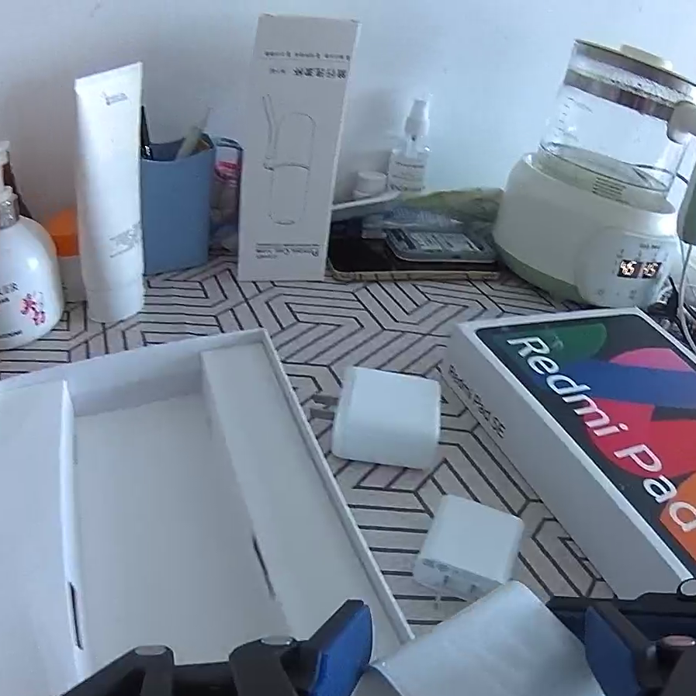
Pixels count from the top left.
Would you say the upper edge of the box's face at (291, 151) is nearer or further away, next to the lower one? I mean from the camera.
Nearer
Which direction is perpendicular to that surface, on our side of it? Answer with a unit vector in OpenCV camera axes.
x=0.10, y=0.56, z=-0.82
